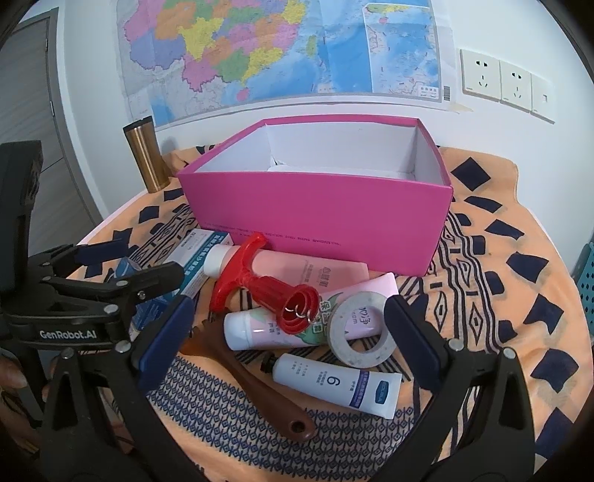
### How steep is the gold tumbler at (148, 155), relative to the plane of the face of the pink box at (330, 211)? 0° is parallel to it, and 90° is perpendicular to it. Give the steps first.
Ends: lower (162, 189); upper (136, 121)
Axis, upper to lower (right, down, forward): x=0.09, y=0.72, z=0.69
Other normal: x=-0.35, y=0.66, z=-0.67
Result: 1°

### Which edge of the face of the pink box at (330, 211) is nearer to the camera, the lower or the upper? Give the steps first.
Normal (right, down, forward): x=-0.35, y=0.66, z=-0.67
Result: upper

